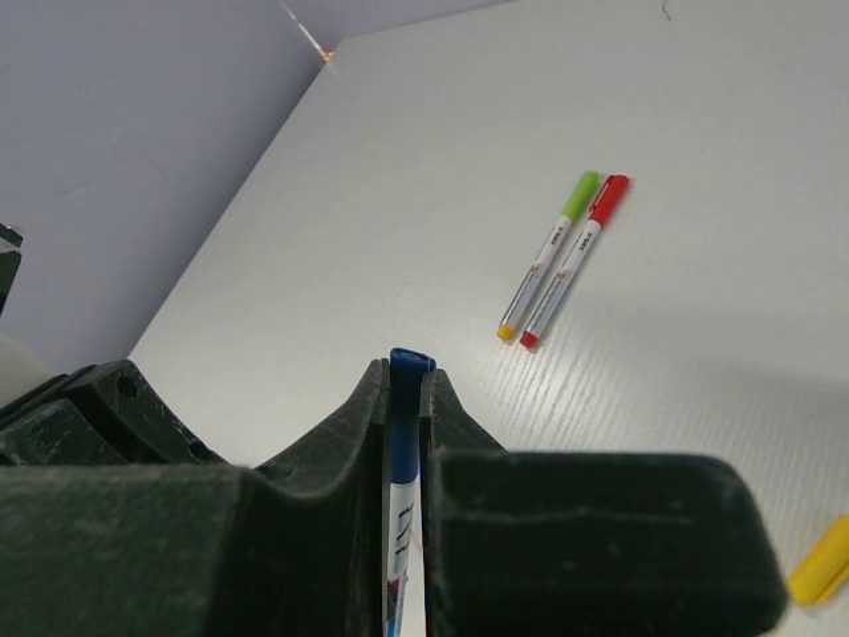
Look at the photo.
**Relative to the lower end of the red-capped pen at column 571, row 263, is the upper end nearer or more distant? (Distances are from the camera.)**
more distant

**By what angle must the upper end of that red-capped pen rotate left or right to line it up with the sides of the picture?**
turn it 30° left

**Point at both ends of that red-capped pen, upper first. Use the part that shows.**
column 622, row 174 and column 524, row 345

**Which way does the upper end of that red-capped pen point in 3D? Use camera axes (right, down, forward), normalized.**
x=0.52, y=-0.84, z=0.16

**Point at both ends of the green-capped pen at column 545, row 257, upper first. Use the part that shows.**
column 594, row 171 and column 500, row 337

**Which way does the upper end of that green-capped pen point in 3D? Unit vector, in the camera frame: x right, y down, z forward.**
x=0.51, y=-0.84, z=0.17

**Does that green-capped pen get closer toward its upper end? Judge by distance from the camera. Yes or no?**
no

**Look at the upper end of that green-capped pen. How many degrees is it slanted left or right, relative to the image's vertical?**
29° right

